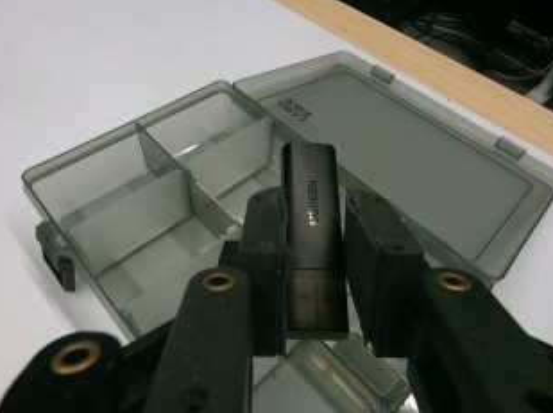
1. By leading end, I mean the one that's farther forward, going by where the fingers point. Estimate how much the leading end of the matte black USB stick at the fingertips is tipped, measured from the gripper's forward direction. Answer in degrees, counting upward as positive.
46
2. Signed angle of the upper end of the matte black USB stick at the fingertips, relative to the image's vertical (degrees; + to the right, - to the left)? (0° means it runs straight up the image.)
-5
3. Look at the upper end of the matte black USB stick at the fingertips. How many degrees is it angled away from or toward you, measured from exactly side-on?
away from me by 22°
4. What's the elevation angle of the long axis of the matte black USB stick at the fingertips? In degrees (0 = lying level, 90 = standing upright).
12°
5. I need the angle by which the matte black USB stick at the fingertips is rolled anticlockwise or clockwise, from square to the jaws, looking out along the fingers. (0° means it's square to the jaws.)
anticlockwise by 4°
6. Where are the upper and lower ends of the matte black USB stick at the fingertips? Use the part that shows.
(305, 140) and (323, 339)
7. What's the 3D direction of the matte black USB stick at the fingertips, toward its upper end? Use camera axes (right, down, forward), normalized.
x=-0.04, y=-0.90, z=0.42
